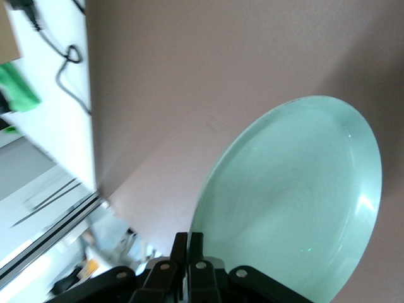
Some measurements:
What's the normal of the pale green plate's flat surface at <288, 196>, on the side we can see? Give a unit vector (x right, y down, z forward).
(0.34, 0.27, -0.90)
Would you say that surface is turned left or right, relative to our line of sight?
Right.
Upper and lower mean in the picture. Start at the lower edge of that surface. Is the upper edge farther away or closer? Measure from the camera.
Closer.
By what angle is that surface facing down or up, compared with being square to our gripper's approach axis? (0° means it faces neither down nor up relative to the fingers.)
13 degrees down.
